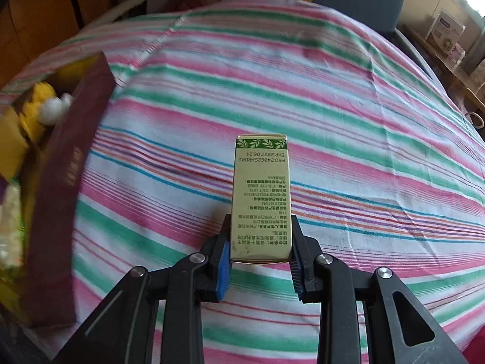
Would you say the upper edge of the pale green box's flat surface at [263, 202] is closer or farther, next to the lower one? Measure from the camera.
farther

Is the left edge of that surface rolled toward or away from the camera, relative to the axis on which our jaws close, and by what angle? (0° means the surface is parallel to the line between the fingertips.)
toward by 1°

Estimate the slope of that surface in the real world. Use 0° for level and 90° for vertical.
7°

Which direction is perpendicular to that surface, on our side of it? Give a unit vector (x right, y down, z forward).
[-0.06, -0.35, -0.93]

